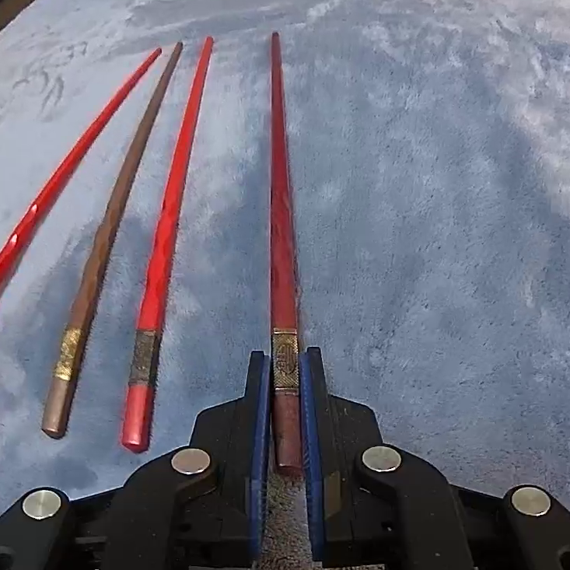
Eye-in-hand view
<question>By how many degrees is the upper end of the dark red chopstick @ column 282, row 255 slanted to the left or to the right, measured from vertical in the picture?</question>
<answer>2 degrees to the left</answer>
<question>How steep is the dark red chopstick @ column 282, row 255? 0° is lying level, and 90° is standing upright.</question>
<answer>5 degrees</answer>
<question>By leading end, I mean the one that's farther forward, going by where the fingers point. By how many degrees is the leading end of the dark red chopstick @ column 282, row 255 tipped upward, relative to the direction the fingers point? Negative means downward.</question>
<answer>33</answer>
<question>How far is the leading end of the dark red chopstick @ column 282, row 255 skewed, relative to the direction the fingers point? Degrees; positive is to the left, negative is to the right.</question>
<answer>2</answer>
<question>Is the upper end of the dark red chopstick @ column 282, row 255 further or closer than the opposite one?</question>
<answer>further</answer>
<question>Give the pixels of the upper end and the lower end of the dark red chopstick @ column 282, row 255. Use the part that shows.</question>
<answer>column 275, row 33 and column 290, row 478</answer>
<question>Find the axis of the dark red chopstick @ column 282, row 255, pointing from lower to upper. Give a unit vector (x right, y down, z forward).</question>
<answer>x=-0.03, y=-0.79, z=0.62</answer>
